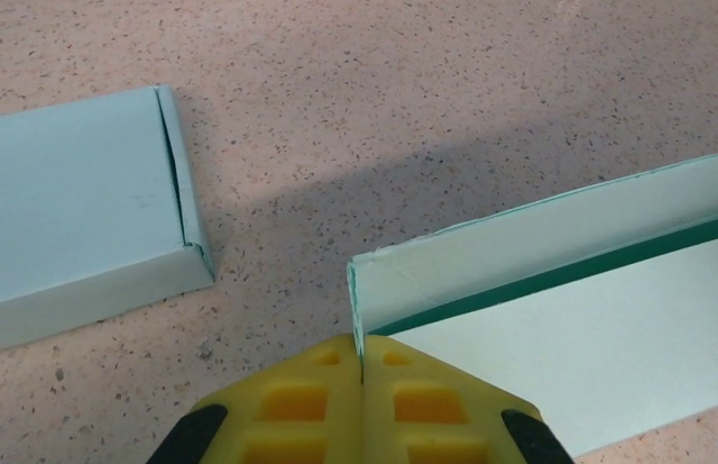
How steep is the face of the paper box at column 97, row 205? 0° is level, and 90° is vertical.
0 degrees.
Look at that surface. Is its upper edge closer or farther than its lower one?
Farther.
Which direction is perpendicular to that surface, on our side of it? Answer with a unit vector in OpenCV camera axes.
x=0.08, y=-0.45, z=-0.89
